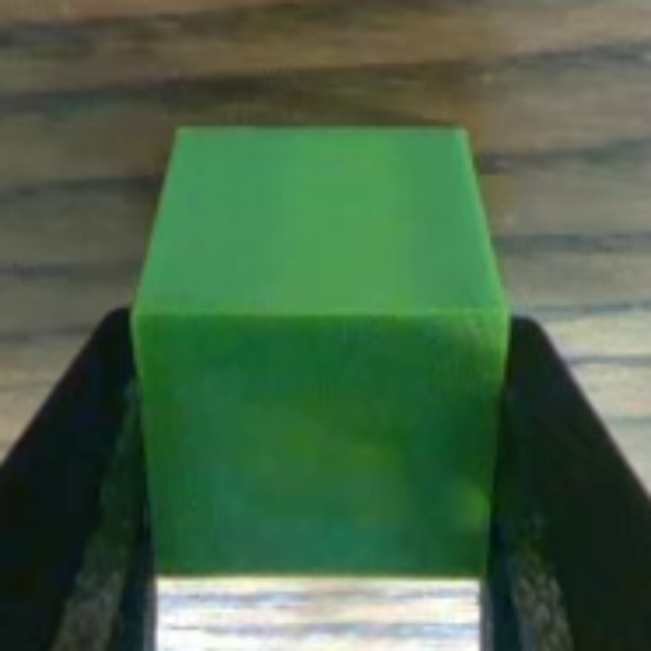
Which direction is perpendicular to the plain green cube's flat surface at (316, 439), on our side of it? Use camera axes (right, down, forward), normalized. x=0.02, y=0.52, z=-0.85
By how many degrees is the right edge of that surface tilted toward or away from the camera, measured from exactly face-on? 1 degree away from the camera
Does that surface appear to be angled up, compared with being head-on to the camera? no
